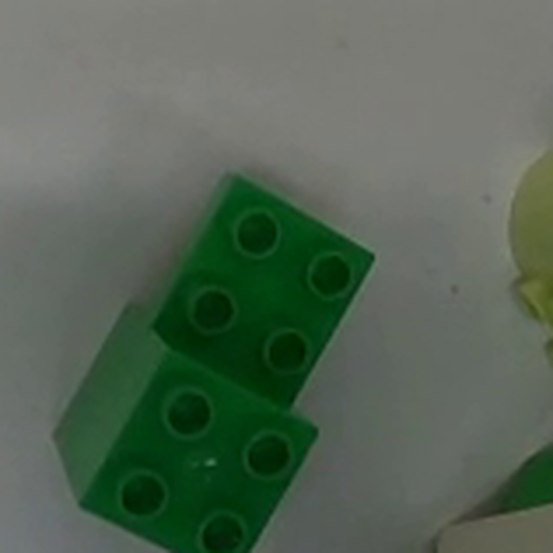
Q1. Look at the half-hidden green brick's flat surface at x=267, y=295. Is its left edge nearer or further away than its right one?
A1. Nearer.

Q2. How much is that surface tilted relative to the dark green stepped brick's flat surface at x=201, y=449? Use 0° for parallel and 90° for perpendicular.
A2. 5 degrees.

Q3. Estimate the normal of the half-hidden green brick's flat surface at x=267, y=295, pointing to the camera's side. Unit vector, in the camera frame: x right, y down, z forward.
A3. x=0.29, y=0.05, z=-0.95

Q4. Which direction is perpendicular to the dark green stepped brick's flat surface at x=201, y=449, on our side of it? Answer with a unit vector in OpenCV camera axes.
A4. x=0.25, y=0.11, z=-0.96

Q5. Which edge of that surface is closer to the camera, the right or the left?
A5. Left.

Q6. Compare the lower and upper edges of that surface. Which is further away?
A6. Lower.

